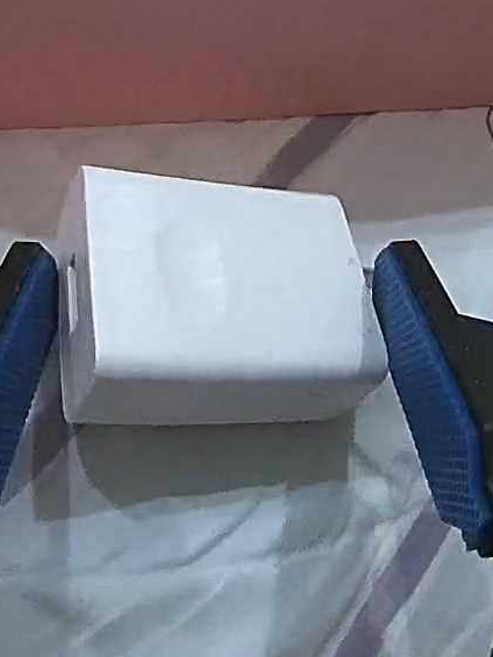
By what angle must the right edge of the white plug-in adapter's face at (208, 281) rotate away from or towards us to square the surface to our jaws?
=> turn it 15 degrees towards us
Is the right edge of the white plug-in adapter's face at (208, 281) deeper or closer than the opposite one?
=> deeper
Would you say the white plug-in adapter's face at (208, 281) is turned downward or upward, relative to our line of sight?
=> upward
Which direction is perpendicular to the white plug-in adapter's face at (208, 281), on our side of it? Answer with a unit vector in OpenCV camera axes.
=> (0.31, -0.37, -0.88)
